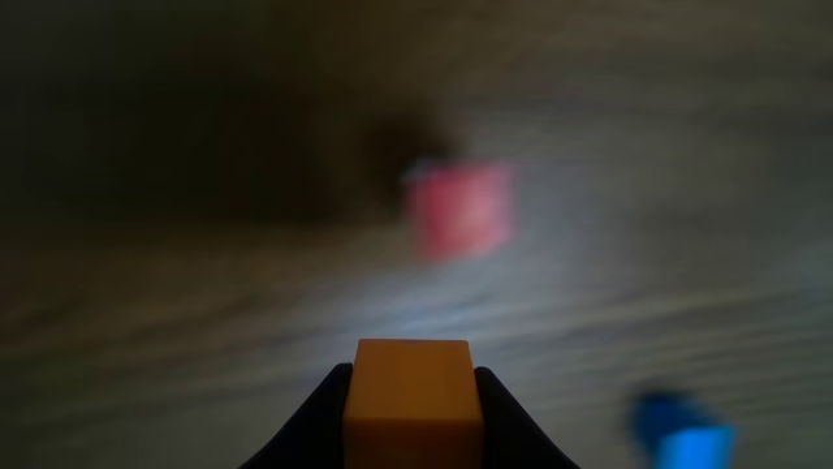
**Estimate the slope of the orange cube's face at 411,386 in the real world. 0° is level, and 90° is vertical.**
81°

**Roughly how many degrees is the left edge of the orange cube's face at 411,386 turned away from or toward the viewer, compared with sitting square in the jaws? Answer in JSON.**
{"direction": "toward", "degrees": 2}

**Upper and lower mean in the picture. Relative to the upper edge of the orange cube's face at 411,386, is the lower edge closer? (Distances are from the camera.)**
Yes

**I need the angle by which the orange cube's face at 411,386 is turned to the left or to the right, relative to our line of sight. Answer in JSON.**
{"direction": "right", "degrees": 2}

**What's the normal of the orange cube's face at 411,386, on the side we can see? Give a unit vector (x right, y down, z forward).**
(0.03, -0.93, -0.36)

